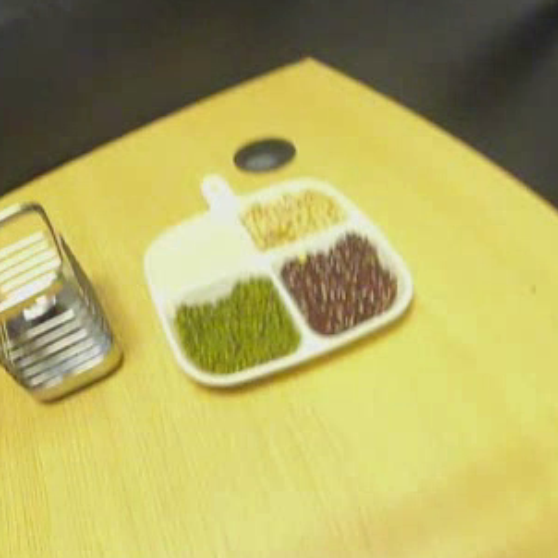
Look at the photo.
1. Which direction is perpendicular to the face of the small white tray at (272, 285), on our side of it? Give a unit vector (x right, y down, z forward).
x=-0.15, y=-0.64, z=-0.76
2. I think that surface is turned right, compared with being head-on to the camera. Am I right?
nope
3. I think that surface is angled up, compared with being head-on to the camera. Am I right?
yep
